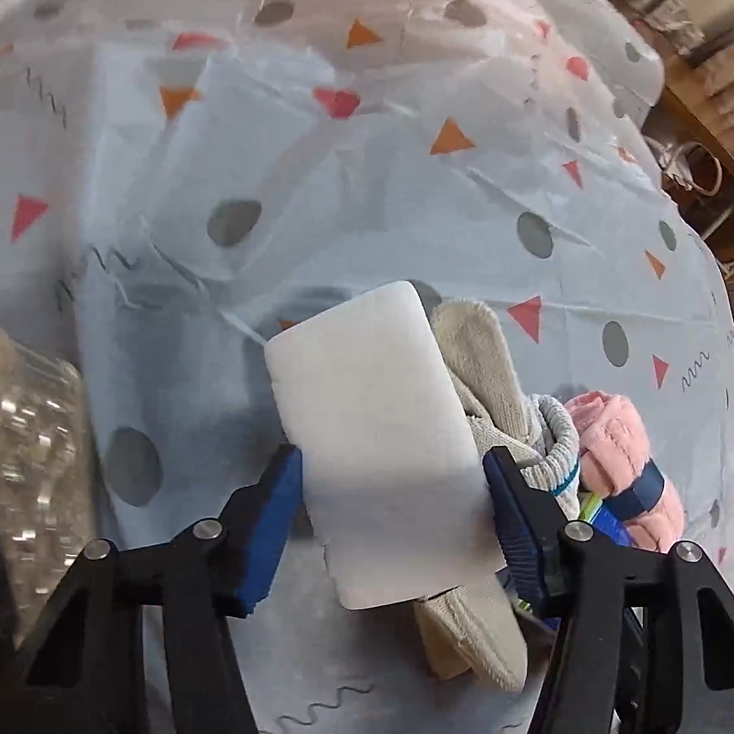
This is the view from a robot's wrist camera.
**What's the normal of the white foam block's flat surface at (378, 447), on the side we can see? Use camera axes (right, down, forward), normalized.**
x=-0.20, y=-0.21, z=-0.96

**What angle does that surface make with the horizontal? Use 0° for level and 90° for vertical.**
30 degrees

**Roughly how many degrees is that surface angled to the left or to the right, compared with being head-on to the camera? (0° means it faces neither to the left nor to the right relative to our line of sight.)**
10 degrees left

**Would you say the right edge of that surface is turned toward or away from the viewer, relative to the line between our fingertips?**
toward

